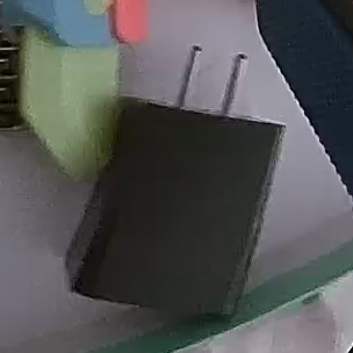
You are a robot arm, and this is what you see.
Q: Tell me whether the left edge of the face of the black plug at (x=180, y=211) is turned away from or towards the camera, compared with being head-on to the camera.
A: towards
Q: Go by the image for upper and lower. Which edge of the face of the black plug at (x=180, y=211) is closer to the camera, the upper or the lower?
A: the upper edge
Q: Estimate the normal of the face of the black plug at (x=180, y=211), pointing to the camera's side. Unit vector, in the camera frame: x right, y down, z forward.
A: (0.20, 0.15, -0.97)
